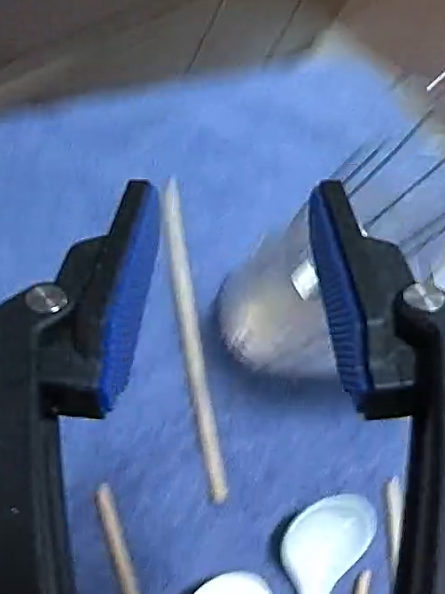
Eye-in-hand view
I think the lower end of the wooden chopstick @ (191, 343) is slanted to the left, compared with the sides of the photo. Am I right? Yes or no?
no
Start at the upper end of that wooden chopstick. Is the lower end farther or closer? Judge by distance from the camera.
closer
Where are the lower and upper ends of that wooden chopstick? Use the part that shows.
(220, 503) and (167, 179)
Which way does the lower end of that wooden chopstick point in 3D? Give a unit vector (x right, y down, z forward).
(0.17, 0.94, -0.31)
